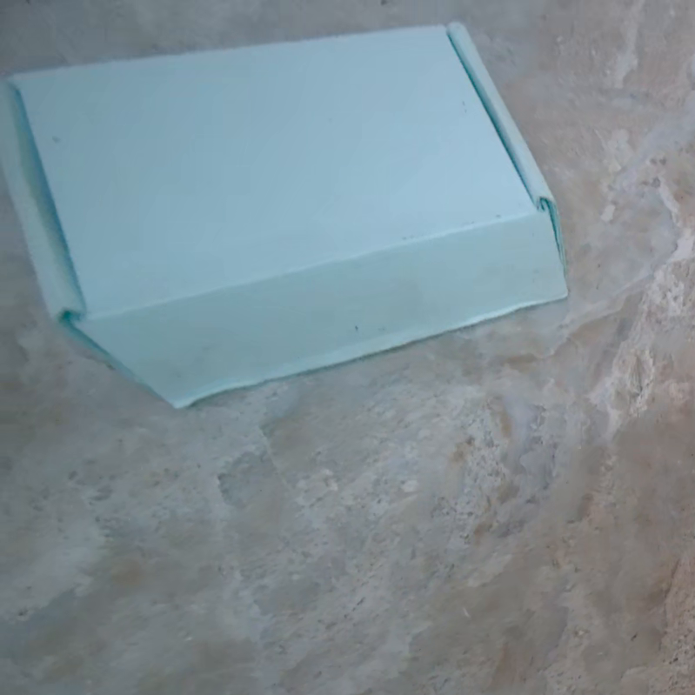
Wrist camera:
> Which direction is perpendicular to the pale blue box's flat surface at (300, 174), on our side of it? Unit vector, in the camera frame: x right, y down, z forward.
[-0.35, -0.57, -0.74]
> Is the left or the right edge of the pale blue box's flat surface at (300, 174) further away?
Left
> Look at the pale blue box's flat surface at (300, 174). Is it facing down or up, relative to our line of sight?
Up
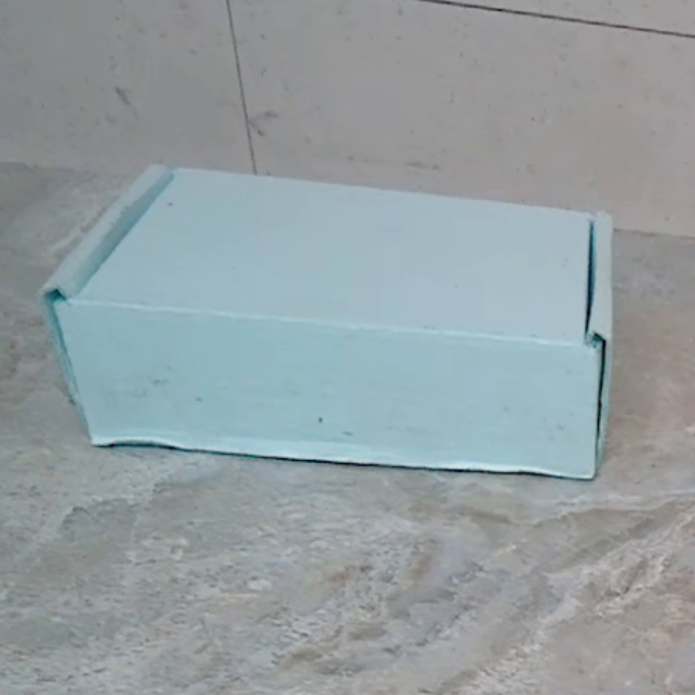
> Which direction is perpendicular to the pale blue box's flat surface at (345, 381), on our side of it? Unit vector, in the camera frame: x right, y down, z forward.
[-0.21, 0.36, -0.91]
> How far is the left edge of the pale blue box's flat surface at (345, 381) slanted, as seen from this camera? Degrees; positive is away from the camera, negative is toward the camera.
13
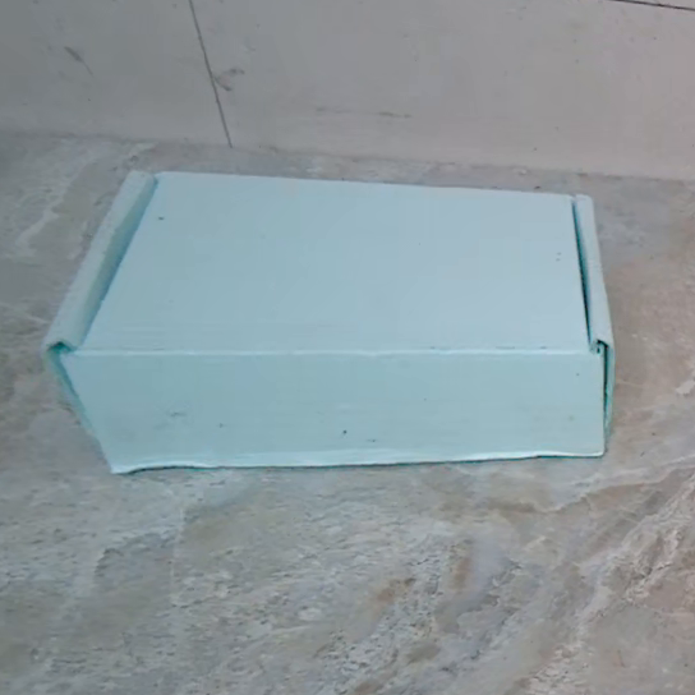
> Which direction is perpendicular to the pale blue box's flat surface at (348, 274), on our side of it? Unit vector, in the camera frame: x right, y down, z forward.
[-0.15, -0.80, -0.58]
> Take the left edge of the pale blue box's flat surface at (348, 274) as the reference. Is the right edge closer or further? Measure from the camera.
Closer
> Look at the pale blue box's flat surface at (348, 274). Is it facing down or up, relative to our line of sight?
Up
